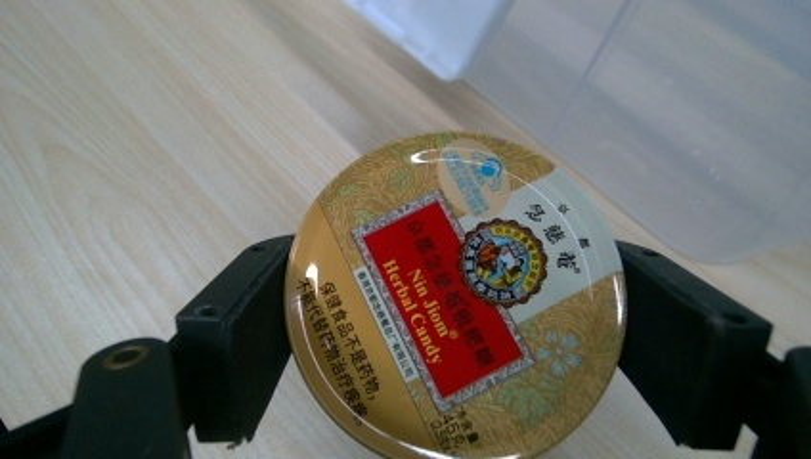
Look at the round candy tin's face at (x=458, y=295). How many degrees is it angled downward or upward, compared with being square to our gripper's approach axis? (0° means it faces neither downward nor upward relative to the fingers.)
31 deg upward
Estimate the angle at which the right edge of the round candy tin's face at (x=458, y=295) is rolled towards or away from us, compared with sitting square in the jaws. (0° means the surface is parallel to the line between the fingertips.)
2 deg towards us
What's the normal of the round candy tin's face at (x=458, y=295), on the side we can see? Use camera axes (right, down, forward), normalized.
[-0.03, -0.22, -0.98]
